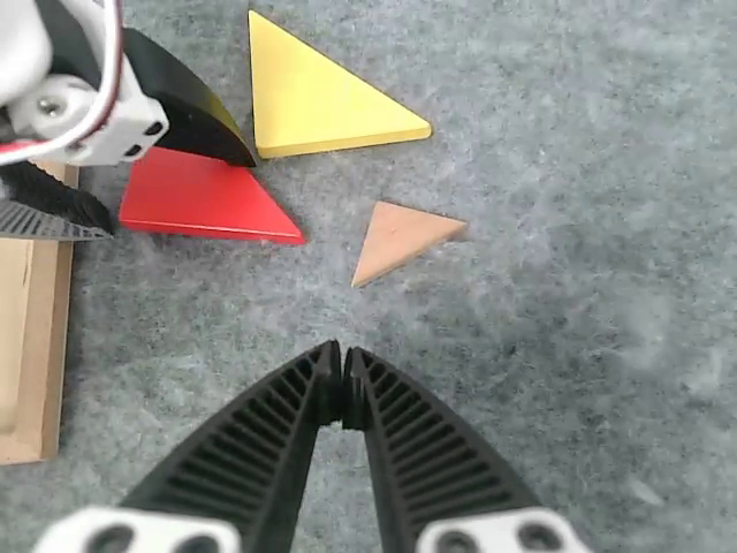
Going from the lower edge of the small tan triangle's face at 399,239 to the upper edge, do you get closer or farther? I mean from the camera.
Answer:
farther
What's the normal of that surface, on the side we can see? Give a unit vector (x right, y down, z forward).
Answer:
x=-0.02, y=-0.23, z=-0.97
